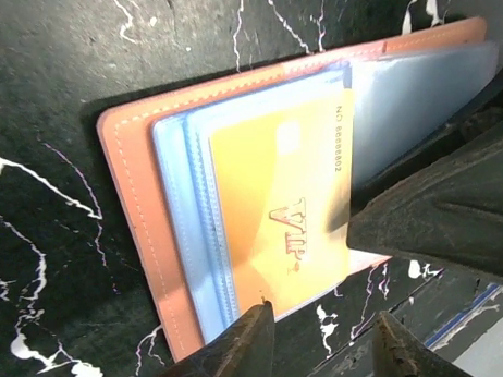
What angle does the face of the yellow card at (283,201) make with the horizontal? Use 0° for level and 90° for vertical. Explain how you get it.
Normal (right, down, forward): x=0.51, y=0.40, z=-0.76
Up: x=0.51, y=0.40, z=-0.76
Result: 0 degrees
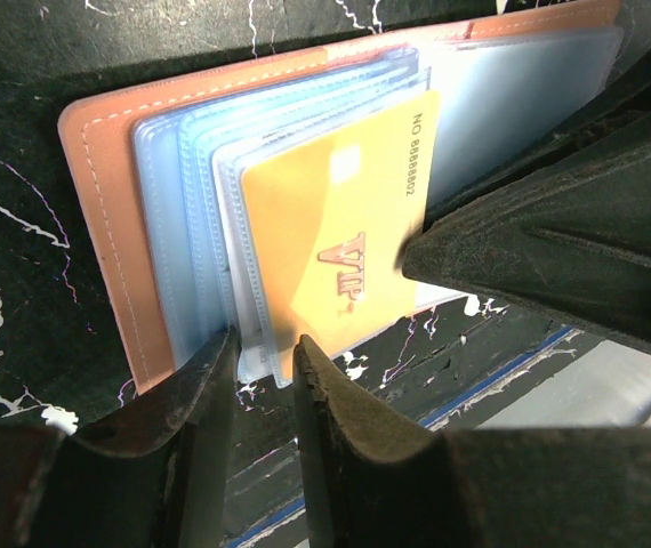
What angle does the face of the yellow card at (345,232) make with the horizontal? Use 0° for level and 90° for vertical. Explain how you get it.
Normal (right, down, forward): x=0.53, y=0.53, z=-0.67
Up: x=0.53, y=0.58, z=-0.62
Result: 4 degrees
